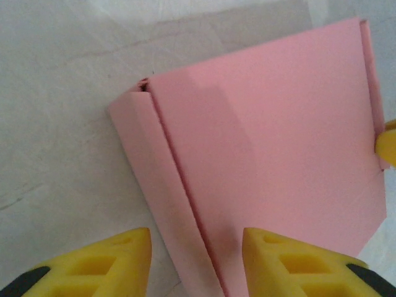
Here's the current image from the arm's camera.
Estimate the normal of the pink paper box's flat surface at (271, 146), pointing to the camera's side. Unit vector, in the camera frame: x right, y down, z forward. (0.54, 0.08, -0.84)
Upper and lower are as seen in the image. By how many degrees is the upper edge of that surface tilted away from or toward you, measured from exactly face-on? Toward me by 7°.
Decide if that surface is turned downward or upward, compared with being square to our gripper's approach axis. Upward.
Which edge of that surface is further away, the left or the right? The right edge.
